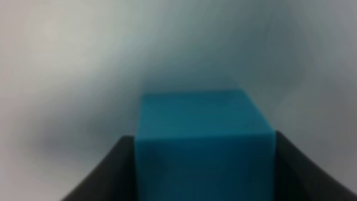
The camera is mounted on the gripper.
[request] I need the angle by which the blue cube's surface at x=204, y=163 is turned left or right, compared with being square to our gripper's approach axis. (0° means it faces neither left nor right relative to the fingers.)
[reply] 5° right
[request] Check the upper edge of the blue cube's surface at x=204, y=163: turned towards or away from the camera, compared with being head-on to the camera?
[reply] towards
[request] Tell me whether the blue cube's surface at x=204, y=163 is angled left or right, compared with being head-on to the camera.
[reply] right
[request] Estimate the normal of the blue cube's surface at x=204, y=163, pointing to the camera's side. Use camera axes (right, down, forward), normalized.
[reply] [0.07, 0.28, -0.96]
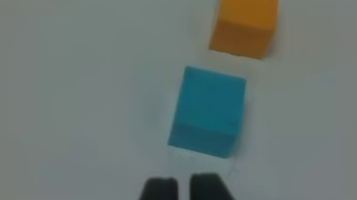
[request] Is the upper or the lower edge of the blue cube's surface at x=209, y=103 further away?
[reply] upper
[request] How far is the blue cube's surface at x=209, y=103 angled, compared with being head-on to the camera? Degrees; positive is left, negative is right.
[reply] -12
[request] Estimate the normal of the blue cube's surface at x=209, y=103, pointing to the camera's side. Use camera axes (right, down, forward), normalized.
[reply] [0.14, -0.38, -0.91]
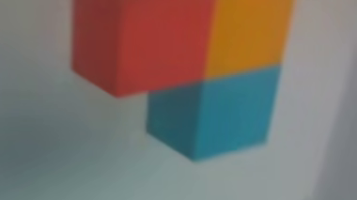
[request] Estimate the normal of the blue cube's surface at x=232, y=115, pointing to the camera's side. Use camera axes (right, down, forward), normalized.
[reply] [0.53, 0.37, -0.77]
